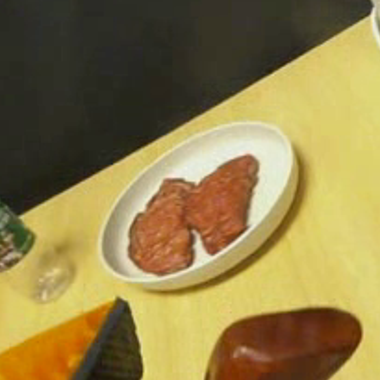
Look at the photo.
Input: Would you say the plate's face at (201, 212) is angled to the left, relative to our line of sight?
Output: yes
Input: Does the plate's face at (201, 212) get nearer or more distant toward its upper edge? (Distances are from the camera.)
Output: more distant
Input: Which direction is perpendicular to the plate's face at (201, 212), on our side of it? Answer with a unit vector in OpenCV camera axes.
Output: x=-0.58, y=-0.65, z=-0.49
